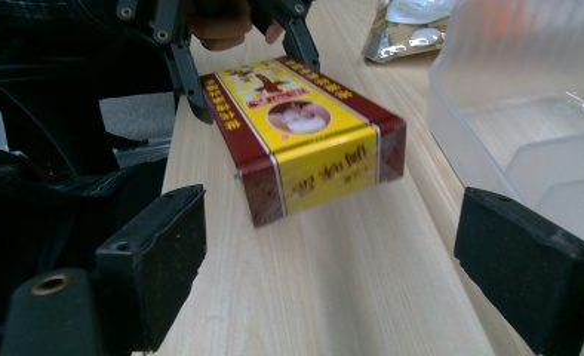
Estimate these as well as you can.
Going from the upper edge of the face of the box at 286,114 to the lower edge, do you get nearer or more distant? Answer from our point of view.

Nearer

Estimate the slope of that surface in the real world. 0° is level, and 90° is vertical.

13°

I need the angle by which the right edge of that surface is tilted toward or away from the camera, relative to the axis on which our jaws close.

6° toward

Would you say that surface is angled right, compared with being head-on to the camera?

No

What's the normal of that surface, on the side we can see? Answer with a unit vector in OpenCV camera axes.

[-0.12, -0.80, -0.59]

